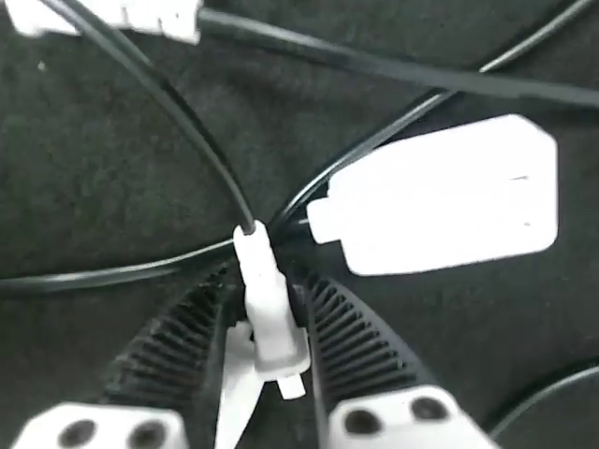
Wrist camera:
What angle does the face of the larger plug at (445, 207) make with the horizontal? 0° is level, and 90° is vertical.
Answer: 6 deg
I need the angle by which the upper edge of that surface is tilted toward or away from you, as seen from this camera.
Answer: Toward by 18 deg
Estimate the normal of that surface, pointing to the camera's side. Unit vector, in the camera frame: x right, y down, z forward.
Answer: (-0.05, 0.33, -0.94)
